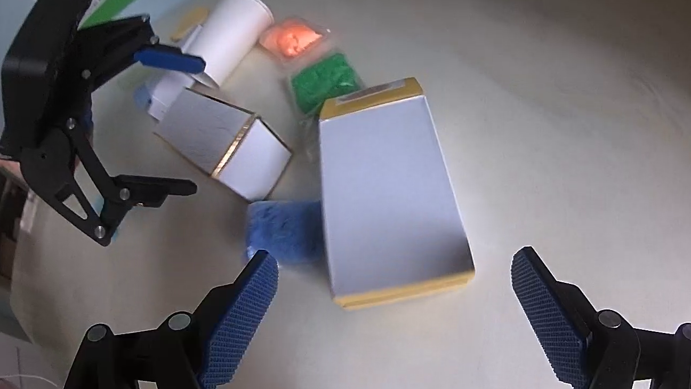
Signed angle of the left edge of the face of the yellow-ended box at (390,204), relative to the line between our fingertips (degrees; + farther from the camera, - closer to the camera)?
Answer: 11
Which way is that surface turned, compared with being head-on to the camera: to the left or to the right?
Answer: left
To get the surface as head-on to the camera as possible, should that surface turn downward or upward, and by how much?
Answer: turn it 23 degrees down
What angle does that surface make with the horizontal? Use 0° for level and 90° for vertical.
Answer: 5 degrees
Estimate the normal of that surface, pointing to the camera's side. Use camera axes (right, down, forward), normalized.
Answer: x=-0.30, y=-0.42, z=-0.86
